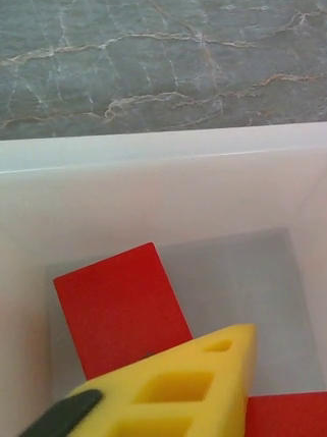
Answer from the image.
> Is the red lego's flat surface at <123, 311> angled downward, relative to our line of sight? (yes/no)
no
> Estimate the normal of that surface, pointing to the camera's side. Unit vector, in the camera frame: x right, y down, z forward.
(-0.03, -0.35, -0.94)
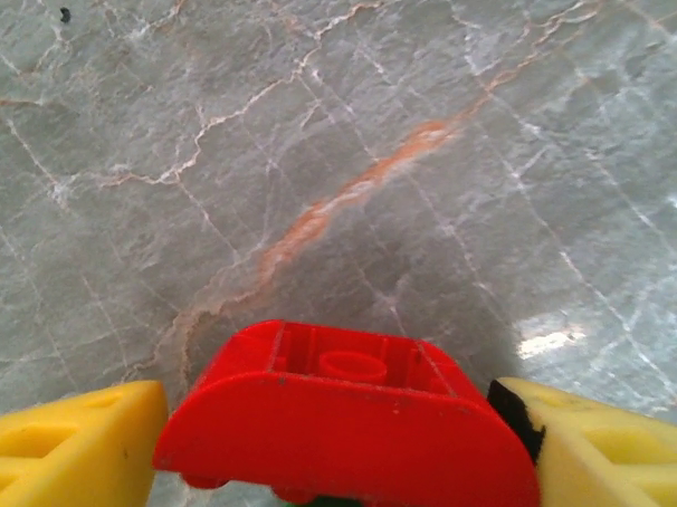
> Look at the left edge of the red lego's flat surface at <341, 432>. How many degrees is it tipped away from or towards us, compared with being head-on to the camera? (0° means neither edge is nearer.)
2° towards us
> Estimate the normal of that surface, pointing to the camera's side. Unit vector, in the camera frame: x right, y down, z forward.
(0.03, 0.08, -1.00)
